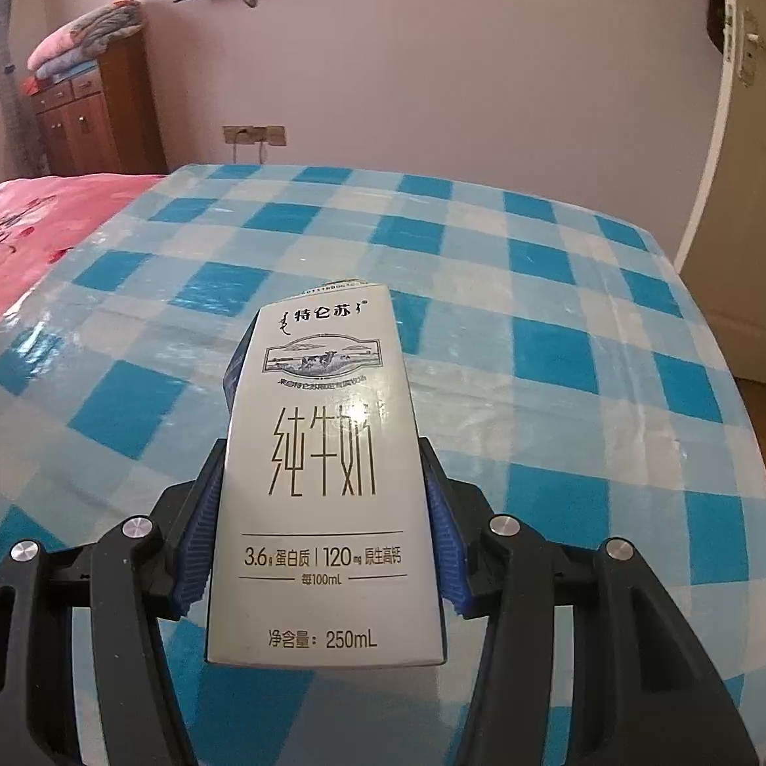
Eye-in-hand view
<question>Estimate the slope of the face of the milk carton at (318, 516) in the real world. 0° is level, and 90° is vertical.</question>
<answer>3°.</answer>
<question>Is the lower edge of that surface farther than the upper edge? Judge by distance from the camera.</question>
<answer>No.</answer>
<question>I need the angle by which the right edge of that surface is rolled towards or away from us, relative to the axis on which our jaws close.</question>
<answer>Towards us by 4°.</answer>
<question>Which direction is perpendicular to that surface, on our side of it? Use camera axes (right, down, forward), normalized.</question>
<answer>x=0.03, y=-0.65, z=-0.76</answer>
